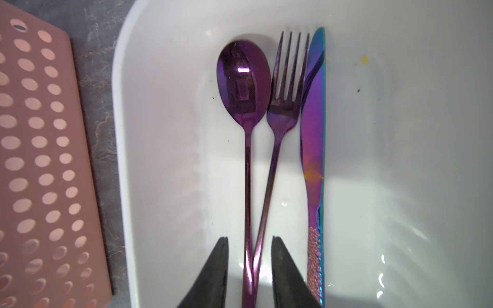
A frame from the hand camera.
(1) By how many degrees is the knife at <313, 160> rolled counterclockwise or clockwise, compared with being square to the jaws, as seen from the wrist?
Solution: Counterclockwise by 2 deg
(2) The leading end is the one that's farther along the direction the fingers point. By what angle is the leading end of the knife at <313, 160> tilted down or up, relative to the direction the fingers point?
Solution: Up by 68 deg
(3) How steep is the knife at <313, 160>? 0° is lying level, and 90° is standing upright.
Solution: 1 deg
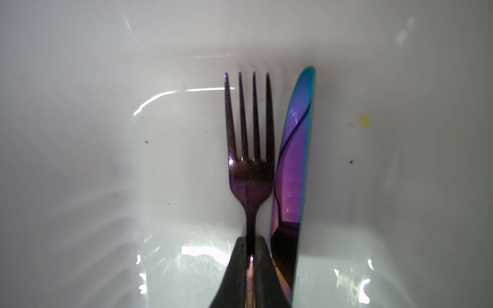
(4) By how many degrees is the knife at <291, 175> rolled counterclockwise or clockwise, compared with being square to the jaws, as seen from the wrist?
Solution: Clockwise by 6 deg
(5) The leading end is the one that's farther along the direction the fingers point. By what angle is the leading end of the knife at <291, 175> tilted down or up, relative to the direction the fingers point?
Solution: Up by 74 deg
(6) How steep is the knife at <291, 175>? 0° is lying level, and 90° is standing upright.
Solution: 2 deg
